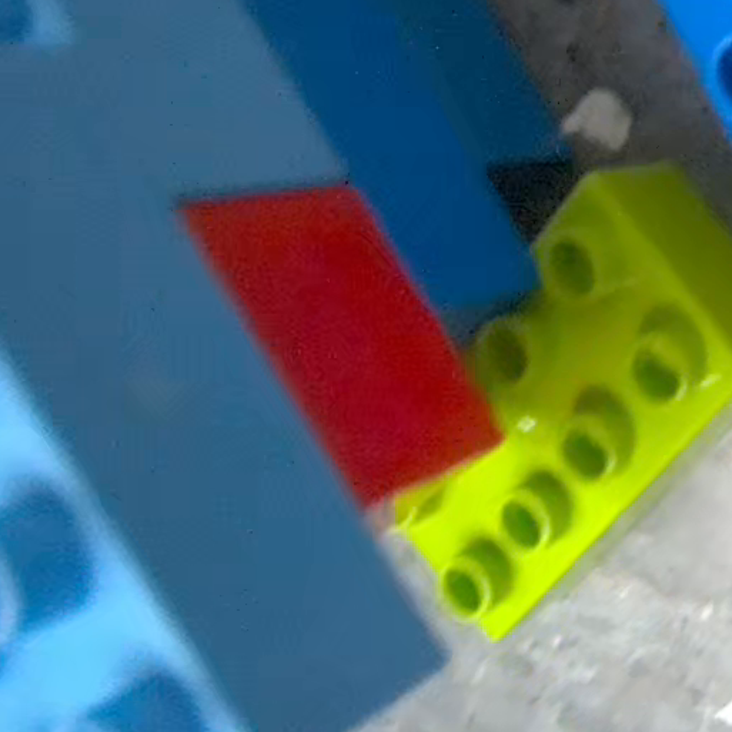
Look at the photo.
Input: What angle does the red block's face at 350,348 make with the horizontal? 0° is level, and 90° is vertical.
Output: 89°.
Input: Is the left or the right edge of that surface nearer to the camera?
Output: The left edge.
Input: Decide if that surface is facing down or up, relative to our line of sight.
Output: Up.
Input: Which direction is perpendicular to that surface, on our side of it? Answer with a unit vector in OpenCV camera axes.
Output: (0.49, -0.43, -0.76)
